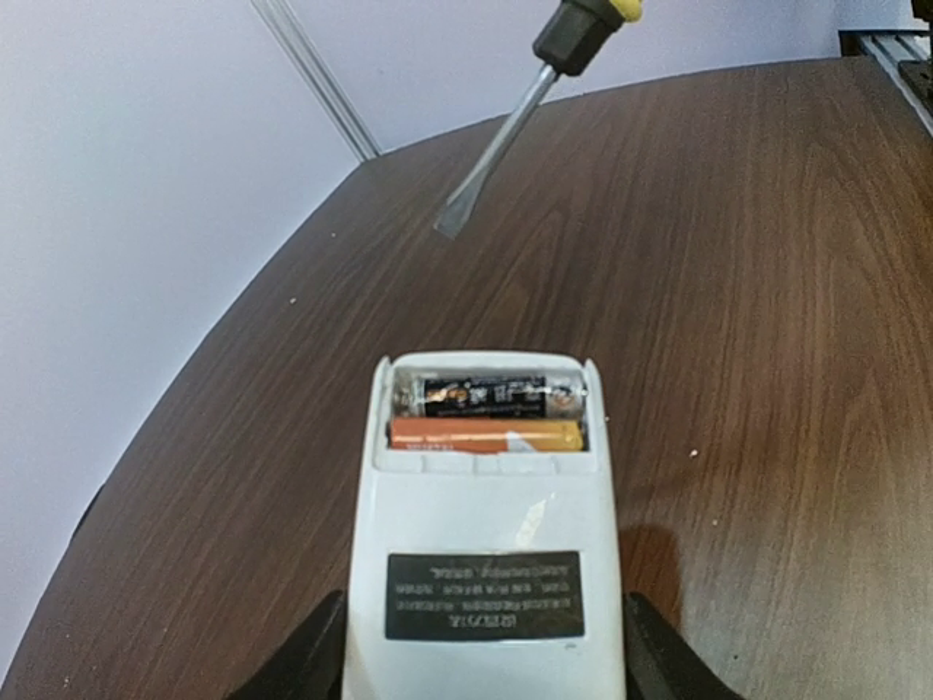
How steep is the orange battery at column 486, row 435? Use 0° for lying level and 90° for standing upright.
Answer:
26°
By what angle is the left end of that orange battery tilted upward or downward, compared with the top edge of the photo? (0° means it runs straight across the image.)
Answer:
Upward by 1°
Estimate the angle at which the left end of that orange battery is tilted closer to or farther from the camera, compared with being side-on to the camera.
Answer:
0°
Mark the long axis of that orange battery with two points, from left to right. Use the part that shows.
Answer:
column 391, row 433 and column 582, row 436
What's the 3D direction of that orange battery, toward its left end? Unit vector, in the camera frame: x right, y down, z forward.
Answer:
[-1.00, -0.02, 0.05]
